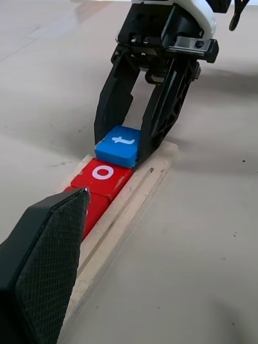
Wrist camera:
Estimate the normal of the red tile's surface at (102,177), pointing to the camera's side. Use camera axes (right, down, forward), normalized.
(-0.10, -0.72, -0.69)
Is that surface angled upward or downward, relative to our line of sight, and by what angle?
46° up
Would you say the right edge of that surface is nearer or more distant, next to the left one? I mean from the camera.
nearer
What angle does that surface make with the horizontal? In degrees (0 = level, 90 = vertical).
2°
